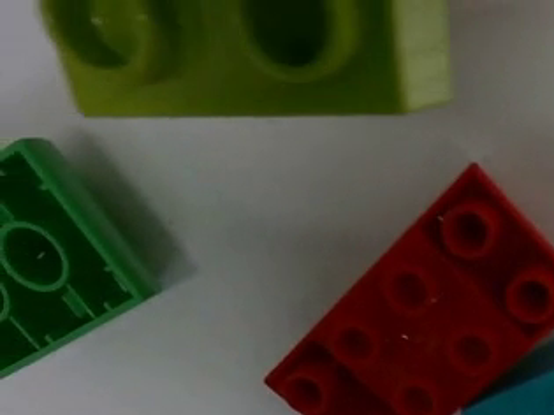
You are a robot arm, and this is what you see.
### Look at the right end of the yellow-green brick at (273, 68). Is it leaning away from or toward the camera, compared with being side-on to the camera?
toward

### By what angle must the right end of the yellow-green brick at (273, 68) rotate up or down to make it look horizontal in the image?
0°

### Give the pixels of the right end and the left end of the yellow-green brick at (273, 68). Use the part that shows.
(451, 66) and (61, 68)

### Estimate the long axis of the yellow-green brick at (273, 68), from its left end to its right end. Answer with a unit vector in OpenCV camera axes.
(0.89, -0.04, -0.44)

